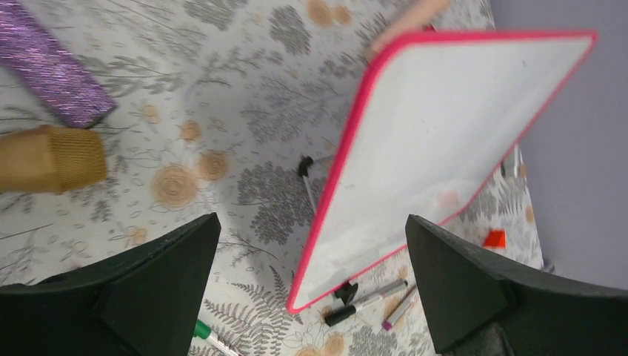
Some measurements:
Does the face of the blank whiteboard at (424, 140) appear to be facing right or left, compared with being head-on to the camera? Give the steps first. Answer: Normal (right, down, forward): [0.57, 0.64, -0.51]
Result: right
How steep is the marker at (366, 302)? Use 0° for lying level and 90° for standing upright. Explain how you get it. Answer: Ends: right (406, 281); left (325, 323)
Axis, left to right (right, down, forward): [0.79, -0.12, 0.60]
Up: [0.56, -0.11, -0.82]
Result: 2°
